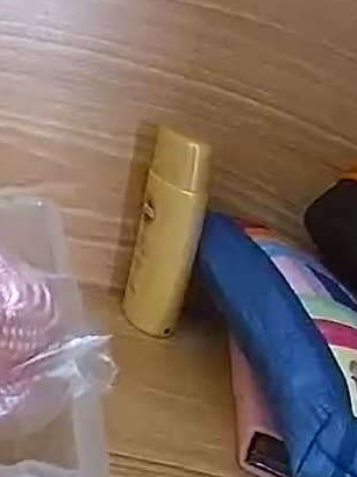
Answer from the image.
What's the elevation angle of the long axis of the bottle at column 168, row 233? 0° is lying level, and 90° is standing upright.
88 deg.
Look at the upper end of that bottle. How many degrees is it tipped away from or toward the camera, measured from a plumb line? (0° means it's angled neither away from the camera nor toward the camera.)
Toward the camera by 2 deg.
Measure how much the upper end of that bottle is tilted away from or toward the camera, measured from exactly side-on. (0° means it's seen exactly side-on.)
Toward the camera by 16 deg.
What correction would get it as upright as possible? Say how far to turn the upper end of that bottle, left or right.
Turn it right by 1 deg.
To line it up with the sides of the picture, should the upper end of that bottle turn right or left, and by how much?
Turn it left by 11 deg.
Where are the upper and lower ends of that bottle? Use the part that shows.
column 186, row 133 and column 146, row 332
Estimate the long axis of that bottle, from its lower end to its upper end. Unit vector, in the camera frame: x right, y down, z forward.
(0.26, -0.93, -0.28)
